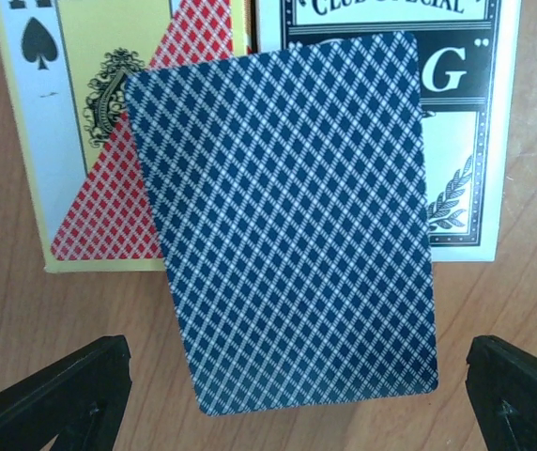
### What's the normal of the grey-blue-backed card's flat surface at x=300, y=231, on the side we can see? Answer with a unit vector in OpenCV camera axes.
x=-0.11, y=0.22, z=-0.97

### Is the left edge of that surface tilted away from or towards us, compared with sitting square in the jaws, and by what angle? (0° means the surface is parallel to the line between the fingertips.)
1 degree away.

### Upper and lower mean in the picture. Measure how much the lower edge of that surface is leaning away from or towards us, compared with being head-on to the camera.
14 degrees away.

